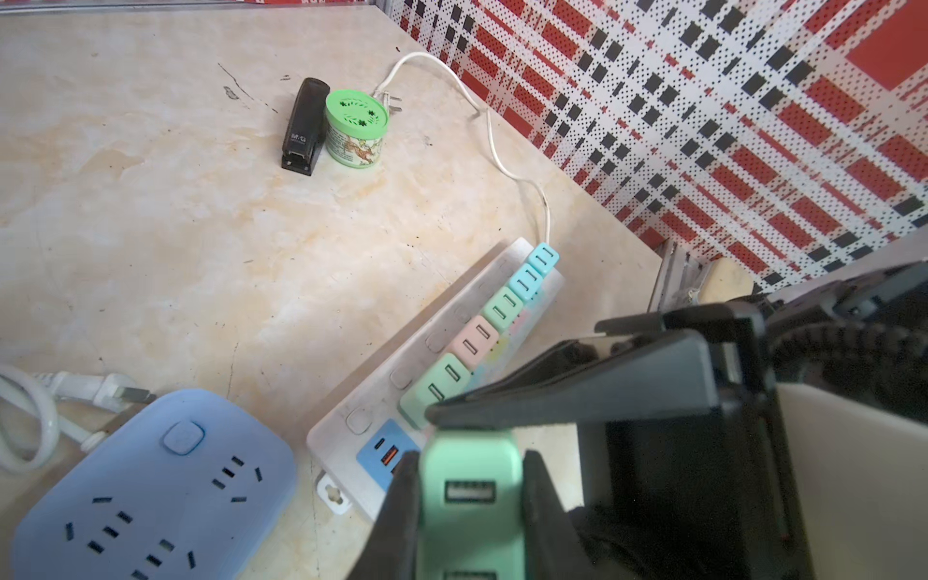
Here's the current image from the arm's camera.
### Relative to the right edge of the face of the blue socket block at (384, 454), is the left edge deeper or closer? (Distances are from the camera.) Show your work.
Normal (right, down, forward): [0.39, -0.50, -0.78]
Result: Closer

